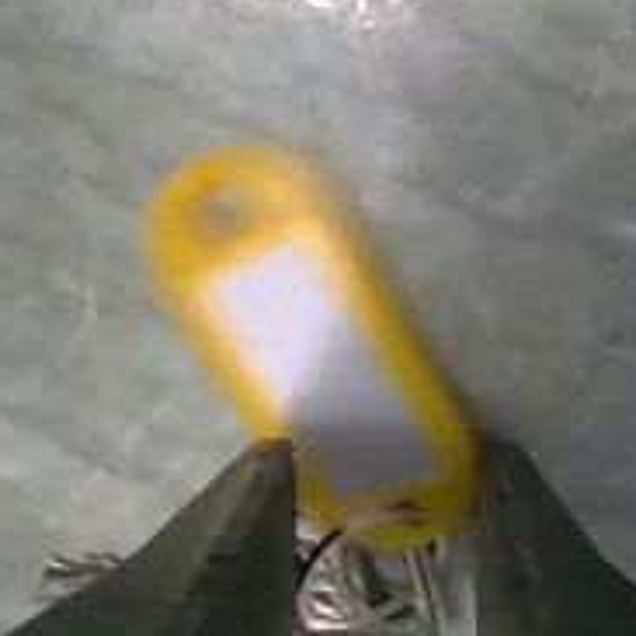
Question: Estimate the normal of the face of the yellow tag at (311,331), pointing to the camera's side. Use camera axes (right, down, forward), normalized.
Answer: [-0.32, 0.43, -0.84]

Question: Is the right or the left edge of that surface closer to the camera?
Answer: Right.

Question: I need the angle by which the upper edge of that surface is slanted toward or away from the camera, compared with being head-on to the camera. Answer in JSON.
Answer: {"direction": "toward", "degrees": 28}

